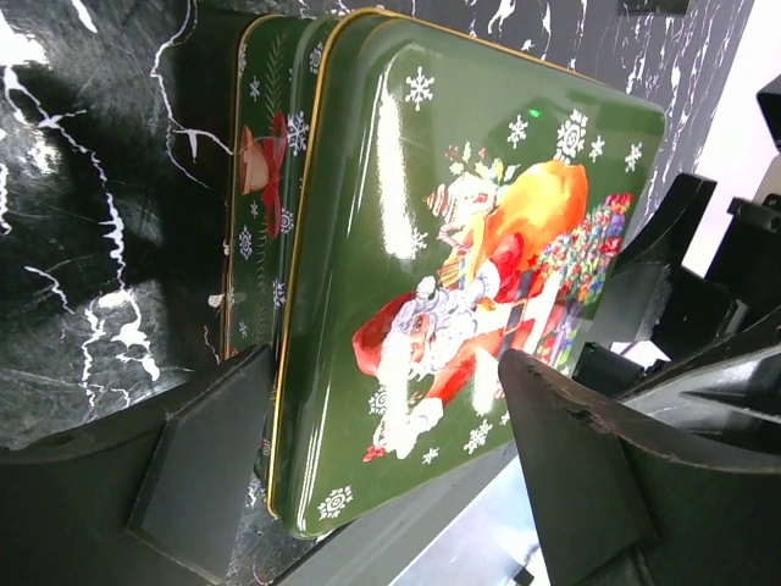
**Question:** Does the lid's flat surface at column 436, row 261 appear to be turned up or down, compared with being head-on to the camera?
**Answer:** Down.

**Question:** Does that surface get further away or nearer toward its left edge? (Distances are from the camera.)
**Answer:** Nearer.

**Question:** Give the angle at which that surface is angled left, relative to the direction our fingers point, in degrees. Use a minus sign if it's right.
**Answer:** -41

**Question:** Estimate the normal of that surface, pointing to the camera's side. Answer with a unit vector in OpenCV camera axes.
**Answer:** (0.63, 0.41, -0.66)

